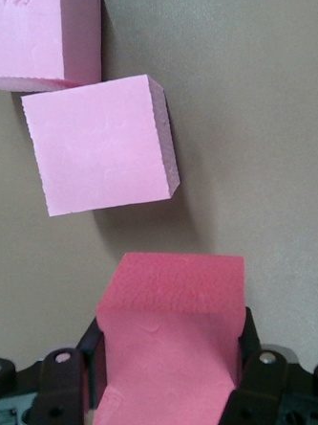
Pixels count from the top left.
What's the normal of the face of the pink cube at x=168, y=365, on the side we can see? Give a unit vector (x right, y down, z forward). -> [-0.17, 0.20, -0.97]
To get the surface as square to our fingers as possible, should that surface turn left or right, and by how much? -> turn it 4 degrees right
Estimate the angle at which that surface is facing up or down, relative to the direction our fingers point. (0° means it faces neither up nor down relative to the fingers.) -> 4 degrees down
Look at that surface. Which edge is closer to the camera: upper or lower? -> the upper edge
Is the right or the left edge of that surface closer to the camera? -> the right edge
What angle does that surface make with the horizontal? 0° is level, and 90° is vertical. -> 1 degree
